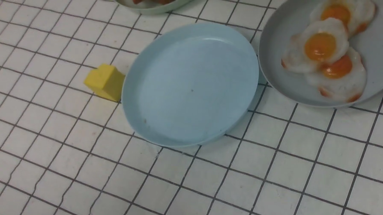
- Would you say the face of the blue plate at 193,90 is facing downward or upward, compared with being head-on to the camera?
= Upward
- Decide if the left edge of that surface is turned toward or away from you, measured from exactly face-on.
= Away from me
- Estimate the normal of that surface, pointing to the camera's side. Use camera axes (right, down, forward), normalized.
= [-0.38, -0.48, -0.79]
